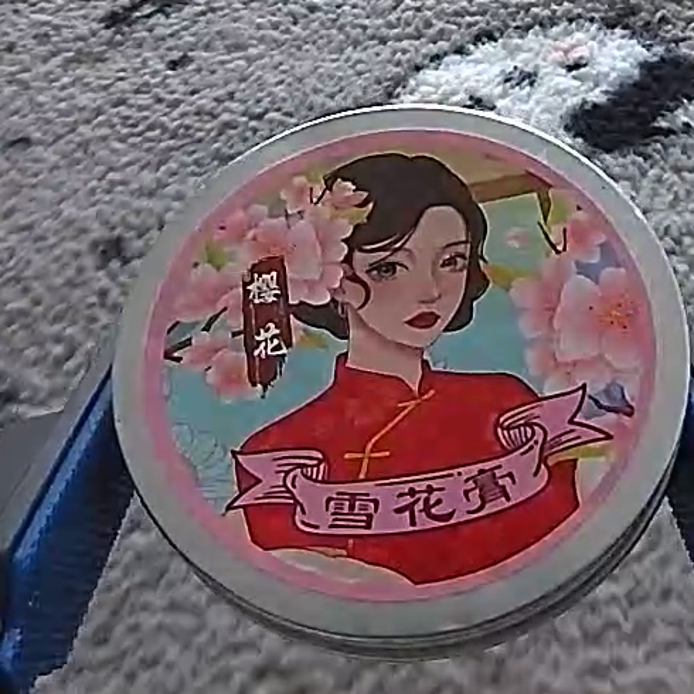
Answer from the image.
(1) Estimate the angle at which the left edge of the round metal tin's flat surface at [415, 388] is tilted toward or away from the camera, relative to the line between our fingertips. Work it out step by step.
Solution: Normal (right, down, forward): x=-0.16, y=-0.39, z=-0.91
Line between the fingertips: x=1.00, y=0.01, z=-0.04
Result: 7° away
